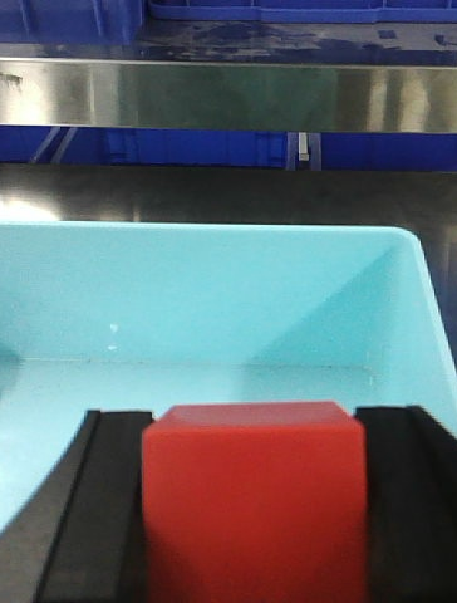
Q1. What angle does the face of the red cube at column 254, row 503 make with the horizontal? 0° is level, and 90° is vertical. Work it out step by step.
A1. Normal (right, down, forward): (0.04, 0.16, -0.99)
Up: (0.00, -0.76, -0.65)
Result: 59 degrees

